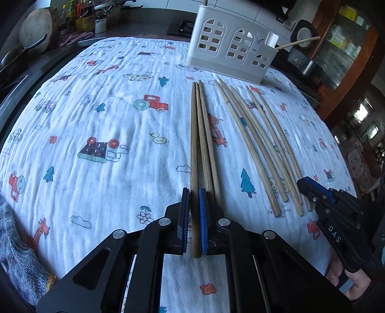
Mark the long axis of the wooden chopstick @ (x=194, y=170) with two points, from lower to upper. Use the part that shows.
(x=195, y=257) and (x=193, y=82)
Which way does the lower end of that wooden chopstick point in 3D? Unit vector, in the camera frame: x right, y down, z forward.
(0.00, 0.84, -0.54)
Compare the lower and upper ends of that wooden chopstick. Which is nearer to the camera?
Lower
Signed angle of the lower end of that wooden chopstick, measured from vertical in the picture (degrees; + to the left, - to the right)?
-1
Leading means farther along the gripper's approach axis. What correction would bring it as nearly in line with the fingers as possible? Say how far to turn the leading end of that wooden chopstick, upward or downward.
Turn it down by 42 degrees
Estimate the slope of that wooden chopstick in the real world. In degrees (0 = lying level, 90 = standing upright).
1 degree
